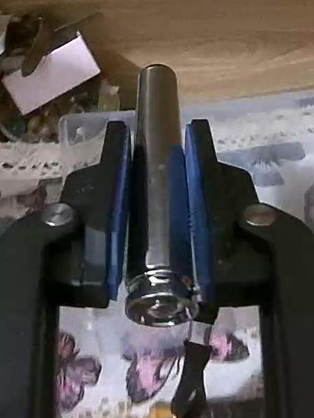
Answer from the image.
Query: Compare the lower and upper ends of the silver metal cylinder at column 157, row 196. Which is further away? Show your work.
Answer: Ends: upper column 157, row 64; lower column 157, row 325
Axis, lower to upper (right, down, forward): [0.00, -0.77, 0.64]
Result: Upper
